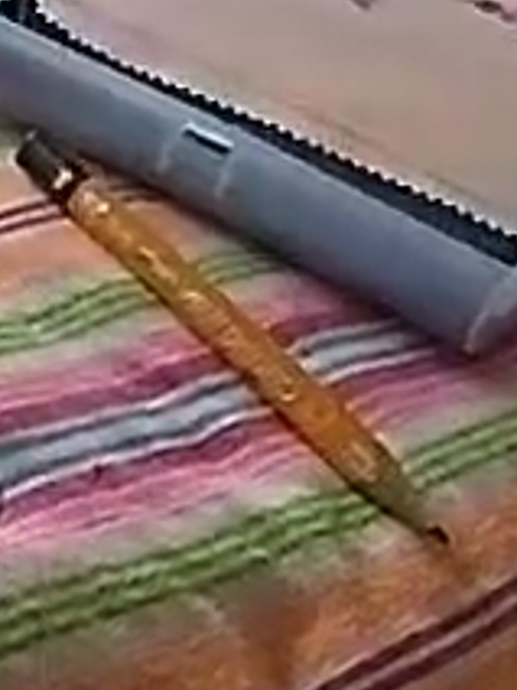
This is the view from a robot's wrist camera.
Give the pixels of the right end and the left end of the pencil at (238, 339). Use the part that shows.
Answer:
(446, 549) and (22, 137)
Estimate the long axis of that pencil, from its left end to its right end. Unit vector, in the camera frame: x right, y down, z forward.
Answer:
x=0.60, y=0.57, z=-0.56
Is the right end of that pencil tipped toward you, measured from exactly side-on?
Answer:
yes
